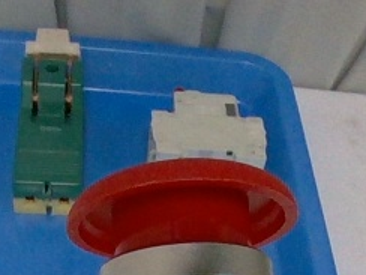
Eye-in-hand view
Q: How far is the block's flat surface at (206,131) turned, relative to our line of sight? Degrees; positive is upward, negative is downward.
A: 51
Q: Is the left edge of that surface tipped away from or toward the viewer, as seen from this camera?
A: toward
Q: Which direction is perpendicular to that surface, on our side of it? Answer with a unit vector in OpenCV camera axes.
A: (0.15, -0.76, -0.64)
